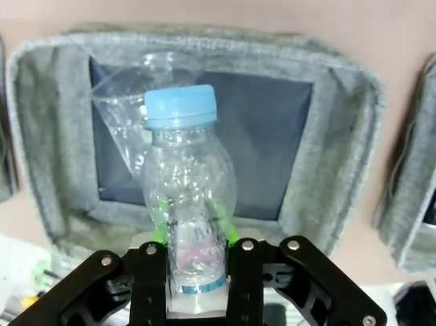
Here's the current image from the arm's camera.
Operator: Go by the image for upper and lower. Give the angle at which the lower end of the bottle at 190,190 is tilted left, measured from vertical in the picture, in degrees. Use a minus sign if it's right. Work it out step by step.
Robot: Ends: lower 200,293; upper 180,87
Result: -6
